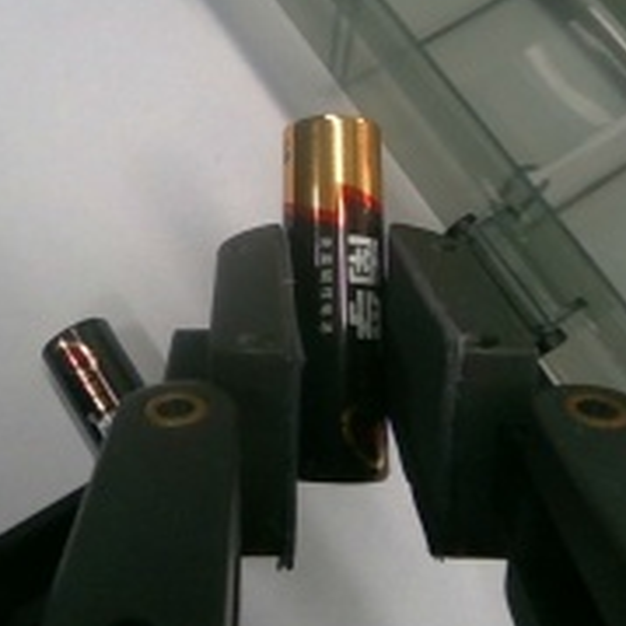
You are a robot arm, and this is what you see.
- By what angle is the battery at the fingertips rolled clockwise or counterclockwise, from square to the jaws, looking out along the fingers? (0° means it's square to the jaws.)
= 3° counterclockwise
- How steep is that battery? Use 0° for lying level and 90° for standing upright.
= 12°
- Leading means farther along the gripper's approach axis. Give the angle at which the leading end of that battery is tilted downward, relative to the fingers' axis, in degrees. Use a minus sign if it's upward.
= -67
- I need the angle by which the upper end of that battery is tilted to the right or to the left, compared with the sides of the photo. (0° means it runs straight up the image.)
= 3° to the left
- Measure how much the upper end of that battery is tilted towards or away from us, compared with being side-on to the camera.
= 2° away from us
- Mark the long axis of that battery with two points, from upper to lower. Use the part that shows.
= (327, 116) and (349, 481)
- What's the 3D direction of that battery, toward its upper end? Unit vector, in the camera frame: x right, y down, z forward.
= (-0.05, -1.00, 0.02)
